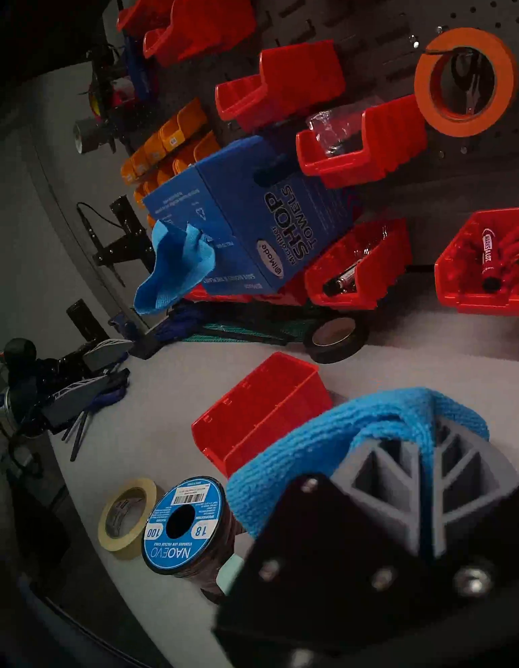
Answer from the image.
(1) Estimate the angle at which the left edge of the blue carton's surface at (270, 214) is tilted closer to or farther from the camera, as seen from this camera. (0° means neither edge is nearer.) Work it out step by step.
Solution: Normal (right, down, forward): [0.56, 0.07, -0.83]
Result: closer to the camera by 37°
